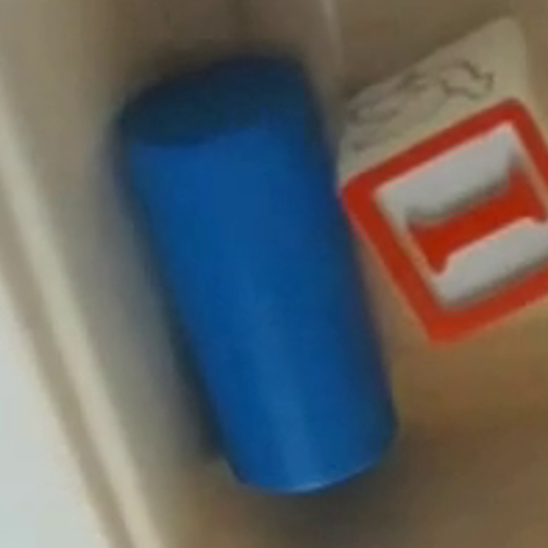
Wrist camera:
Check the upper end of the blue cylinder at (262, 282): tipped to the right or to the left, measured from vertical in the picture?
left
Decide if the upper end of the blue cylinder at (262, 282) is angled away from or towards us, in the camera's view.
towards
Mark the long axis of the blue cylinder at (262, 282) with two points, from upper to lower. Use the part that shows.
(195, 66) and (325, 487)
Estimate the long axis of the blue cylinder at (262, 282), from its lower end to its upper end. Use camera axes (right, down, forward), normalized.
[-0.26, -0.86, -0.44]
